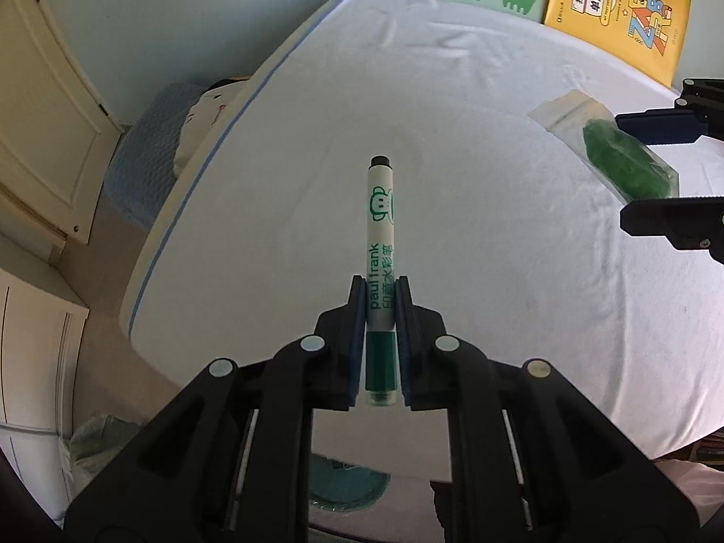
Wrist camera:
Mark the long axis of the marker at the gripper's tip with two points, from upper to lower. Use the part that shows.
(x=380, y=156) and (x=381, y=405)
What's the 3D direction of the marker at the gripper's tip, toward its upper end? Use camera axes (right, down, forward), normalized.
[0.02, -0.96, 0.28]
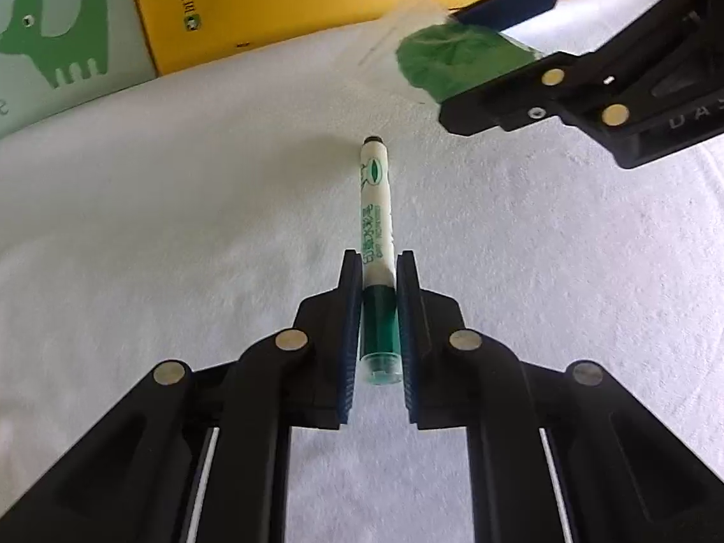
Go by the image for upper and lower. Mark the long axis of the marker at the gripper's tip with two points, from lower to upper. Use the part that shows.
(x=383, y=385) and (x=373, y=136)
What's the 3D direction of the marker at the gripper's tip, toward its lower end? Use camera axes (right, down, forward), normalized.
[0.01, 0.82, -0.57]
